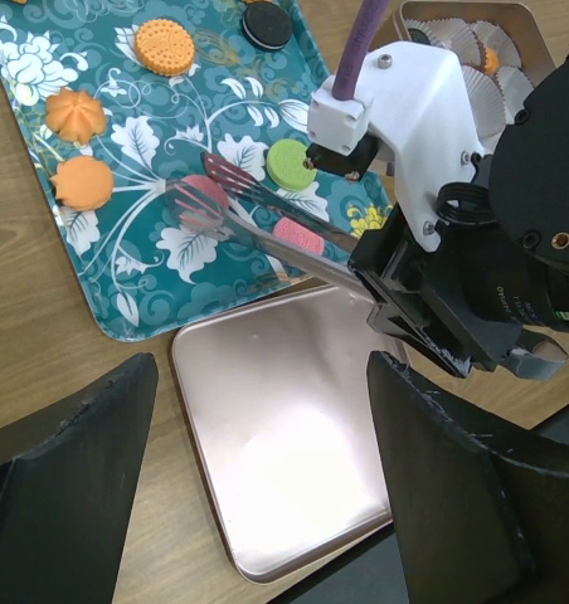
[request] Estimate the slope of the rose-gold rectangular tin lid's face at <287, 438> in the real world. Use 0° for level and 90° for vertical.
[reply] 1 degree
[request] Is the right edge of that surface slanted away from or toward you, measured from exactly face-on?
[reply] Away
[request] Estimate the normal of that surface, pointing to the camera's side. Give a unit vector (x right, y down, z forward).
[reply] x=0.39, y=-0.23, z=-0.89
